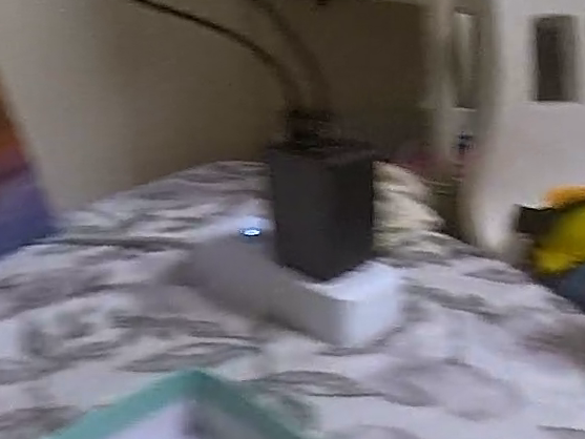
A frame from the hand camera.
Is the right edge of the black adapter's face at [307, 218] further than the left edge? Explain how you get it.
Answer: Normal (right, down, forward): (-0.63, 0.33, -0.70)
Result: Nope
